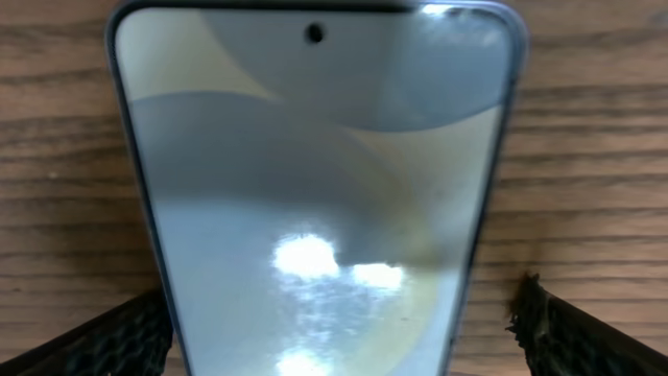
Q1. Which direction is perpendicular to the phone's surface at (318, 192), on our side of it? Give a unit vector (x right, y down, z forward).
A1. x=0.02, y=0.40, z=-0.92

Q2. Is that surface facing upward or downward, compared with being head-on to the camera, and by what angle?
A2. Downward by 24°

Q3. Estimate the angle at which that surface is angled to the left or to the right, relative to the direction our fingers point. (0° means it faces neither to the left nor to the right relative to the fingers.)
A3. To the right by 1°

